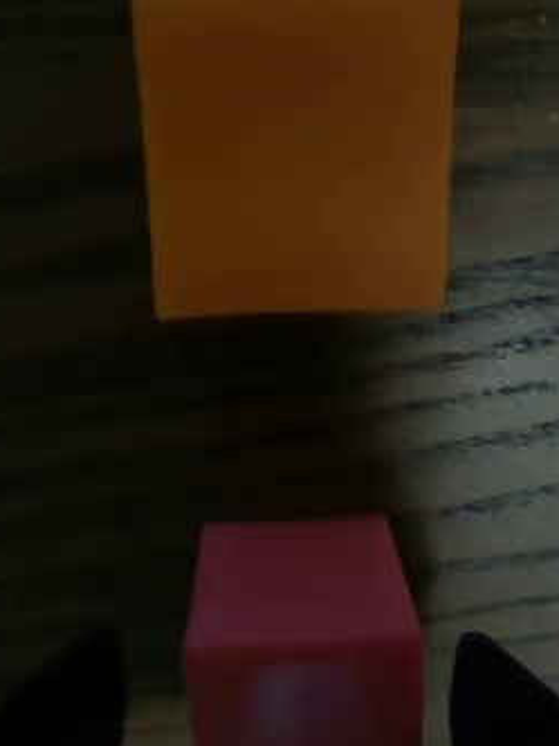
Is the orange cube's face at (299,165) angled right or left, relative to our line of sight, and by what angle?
4 deg right

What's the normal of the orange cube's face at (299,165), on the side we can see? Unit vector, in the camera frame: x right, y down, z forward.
(0.04, 0.32, -0.95)

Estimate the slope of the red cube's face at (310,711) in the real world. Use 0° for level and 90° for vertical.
7 deg

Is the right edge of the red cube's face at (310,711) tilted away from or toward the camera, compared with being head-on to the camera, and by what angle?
5 deg away

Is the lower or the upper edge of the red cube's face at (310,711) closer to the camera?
Upper

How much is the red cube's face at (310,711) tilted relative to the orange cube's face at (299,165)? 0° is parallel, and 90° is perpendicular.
9 deg

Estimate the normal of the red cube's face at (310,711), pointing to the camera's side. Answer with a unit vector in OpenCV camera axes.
(0.04, 0.17, -0.98)

